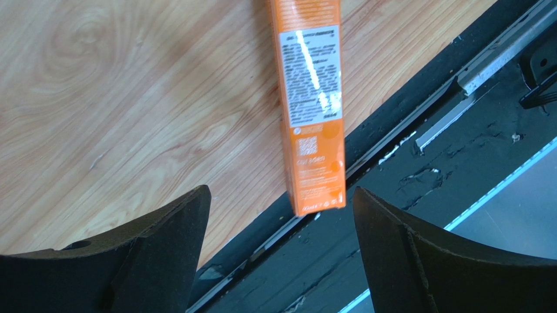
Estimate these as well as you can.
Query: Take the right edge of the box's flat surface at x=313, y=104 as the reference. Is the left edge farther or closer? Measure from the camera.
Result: closer
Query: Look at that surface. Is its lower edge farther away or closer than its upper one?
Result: farther away
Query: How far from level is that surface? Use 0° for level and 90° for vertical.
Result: 0°
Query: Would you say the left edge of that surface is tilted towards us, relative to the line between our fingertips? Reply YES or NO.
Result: YES
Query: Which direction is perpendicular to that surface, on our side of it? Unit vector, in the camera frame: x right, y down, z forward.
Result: x=0.19, y=0.39, z=-0.90
